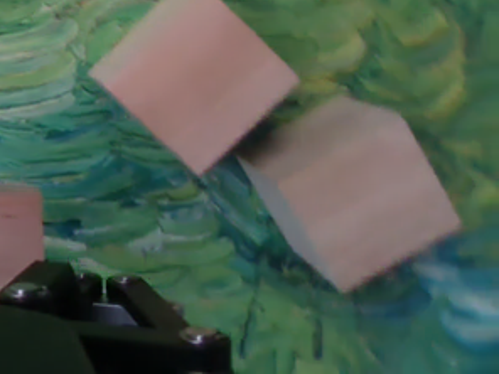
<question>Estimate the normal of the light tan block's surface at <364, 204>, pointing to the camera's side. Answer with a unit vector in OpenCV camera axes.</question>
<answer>[0.32, 0.24, -0.92]</answer>
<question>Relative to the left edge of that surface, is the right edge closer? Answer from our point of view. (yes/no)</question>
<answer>no</answer>
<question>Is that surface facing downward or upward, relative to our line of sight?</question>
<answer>downward</answer>
